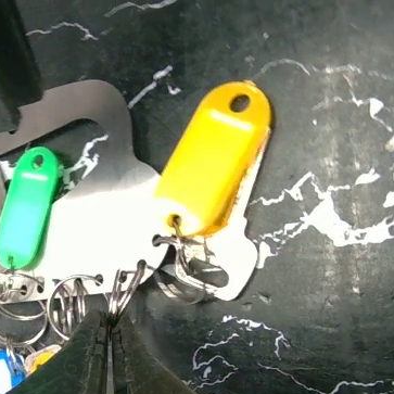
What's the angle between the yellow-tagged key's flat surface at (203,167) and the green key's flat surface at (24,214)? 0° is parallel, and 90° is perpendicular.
6 deg
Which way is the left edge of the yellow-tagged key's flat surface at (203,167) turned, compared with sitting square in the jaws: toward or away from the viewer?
Away
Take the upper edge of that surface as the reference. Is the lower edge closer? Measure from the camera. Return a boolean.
True
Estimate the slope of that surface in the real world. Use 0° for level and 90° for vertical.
4 deg
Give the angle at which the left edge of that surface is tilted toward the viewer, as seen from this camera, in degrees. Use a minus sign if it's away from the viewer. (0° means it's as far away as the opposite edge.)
-24
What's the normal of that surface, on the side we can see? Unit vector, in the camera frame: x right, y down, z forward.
(-0.41, -0.16, -0.90)
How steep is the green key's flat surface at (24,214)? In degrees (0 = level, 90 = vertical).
10 deg
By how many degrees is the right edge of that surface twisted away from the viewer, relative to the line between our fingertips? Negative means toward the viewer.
-28
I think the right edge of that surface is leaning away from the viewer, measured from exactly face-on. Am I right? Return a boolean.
False
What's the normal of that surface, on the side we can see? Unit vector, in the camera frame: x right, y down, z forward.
(-0.31, -0.19, -0.93)
